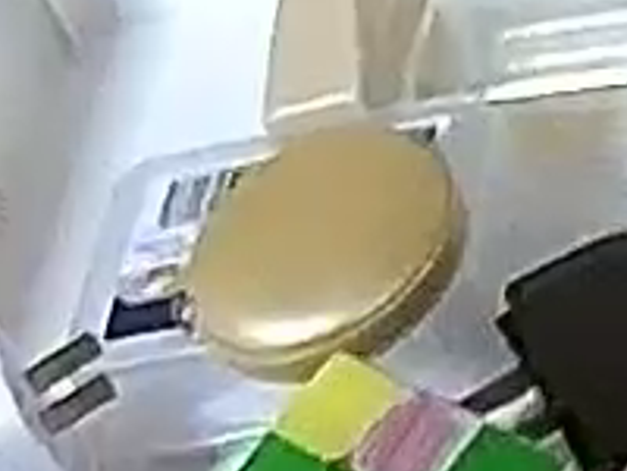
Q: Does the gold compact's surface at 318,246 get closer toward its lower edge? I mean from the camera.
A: yes
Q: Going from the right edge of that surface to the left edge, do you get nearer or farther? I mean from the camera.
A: farther
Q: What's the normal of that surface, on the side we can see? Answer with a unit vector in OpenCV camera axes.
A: x=-0.39, y=-0.61, z=-0.68
